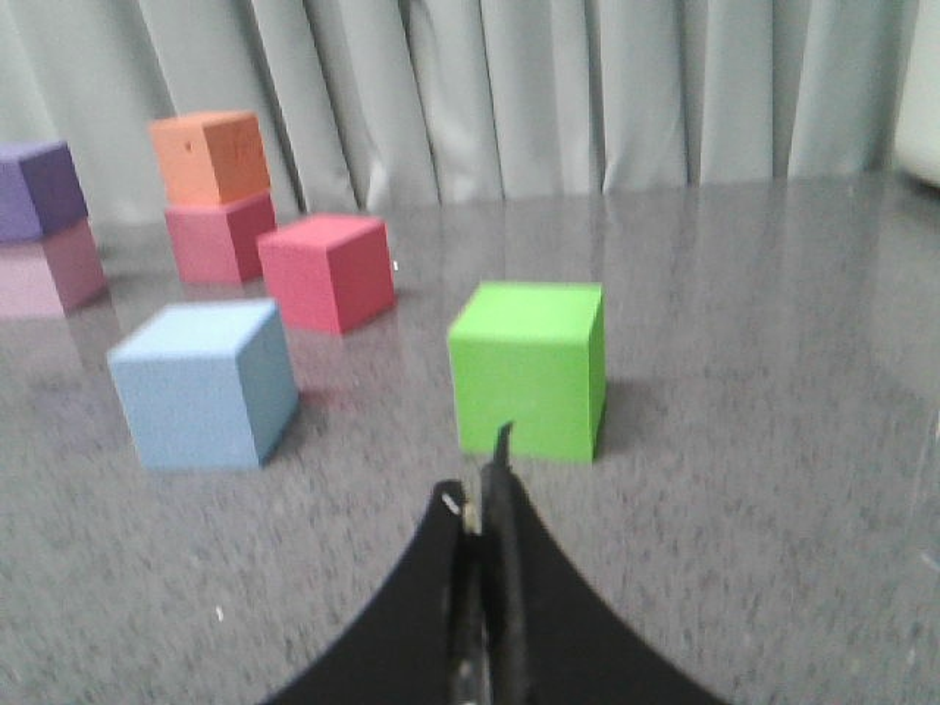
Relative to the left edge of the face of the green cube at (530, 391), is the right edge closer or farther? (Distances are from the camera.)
Closer
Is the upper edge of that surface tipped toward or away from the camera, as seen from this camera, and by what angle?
Toward by 29°
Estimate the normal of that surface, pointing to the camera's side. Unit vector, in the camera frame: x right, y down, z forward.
x=-0.29, y=0.43, z=-0.85
